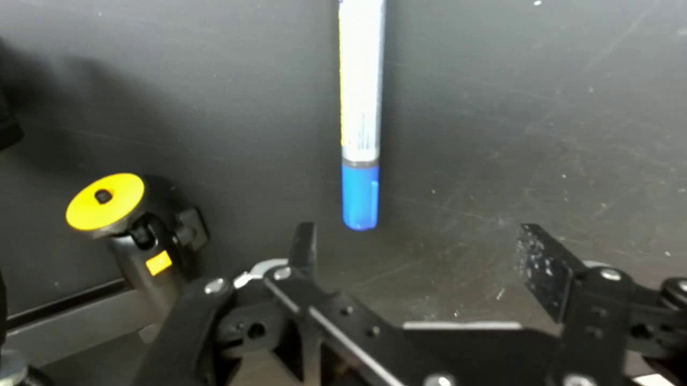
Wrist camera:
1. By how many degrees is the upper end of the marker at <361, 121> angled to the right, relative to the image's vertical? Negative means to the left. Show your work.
Ends: upper <361, 0>; lower <361, 230>
Result: 0
